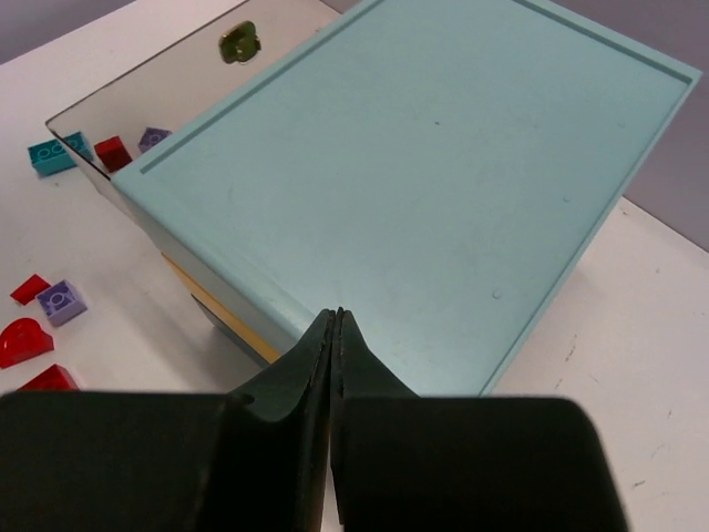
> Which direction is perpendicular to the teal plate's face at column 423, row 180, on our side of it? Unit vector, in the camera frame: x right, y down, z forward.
(0.02, -0.47, -0.88)
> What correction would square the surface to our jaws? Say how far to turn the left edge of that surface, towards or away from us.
Turn it away from us by 1 degree.
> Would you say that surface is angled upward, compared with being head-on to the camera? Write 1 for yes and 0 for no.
1
